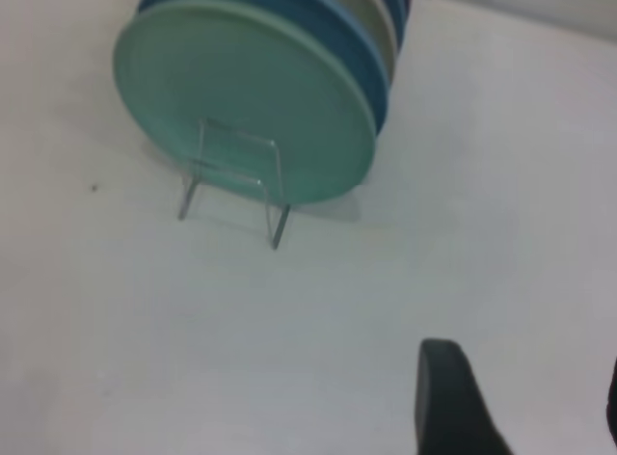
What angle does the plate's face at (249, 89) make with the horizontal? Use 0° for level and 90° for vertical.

88 degrees

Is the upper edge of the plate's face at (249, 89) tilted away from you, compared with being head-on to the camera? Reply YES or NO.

NO

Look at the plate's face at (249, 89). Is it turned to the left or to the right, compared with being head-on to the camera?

to the left

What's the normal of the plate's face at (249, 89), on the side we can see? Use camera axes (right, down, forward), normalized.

(-0.28, 0.84, -0.46)

